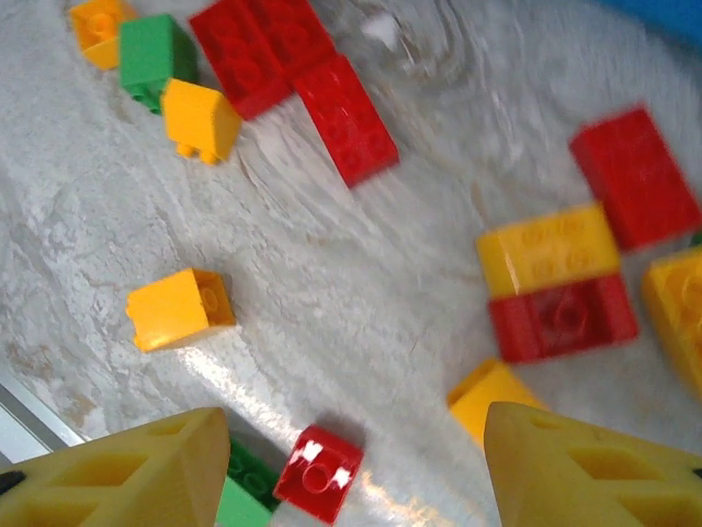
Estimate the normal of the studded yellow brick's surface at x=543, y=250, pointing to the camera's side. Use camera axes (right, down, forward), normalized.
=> [-0.14, -0.10, -0.98]
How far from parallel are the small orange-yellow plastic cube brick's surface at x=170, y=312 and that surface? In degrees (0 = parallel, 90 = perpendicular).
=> 1°
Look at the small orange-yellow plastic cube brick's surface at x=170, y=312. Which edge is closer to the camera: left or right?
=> The right edge
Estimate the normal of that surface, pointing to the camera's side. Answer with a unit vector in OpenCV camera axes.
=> [-0.16, -0.11, -0.98]
